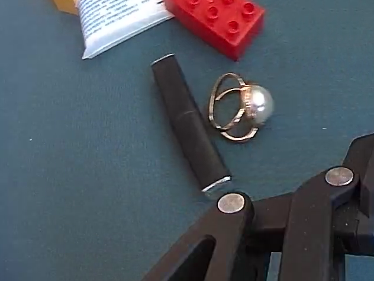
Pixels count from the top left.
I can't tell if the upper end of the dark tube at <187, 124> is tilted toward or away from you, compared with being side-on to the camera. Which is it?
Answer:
Away from me.
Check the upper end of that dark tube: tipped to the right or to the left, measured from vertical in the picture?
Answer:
To the left.
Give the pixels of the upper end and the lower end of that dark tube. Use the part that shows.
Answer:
<163, 57> and <217, 188>
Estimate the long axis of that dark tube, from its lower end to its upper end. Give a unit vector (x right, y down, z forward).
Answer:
[-0.34, -0.82, 0.46]
